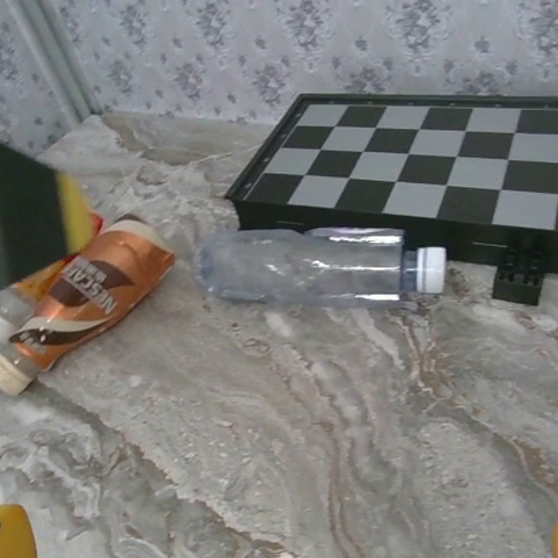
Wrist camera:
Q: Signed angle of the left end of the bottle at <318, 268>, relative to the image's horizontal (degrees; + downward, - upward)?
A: -1
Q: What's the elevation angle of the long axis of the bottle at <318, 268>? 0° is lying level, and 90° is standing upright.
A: 1°.
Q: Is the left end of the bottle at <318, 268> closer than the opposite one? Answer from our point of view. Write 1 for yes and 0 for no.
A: 0
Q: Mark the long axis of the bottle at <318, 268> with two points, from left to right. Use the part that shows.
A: <194, 266> and <445, 271>
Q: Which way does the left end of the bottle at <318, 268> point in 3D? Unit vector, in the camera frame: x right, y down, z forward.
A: [-0.96, -0.02, 0.27]
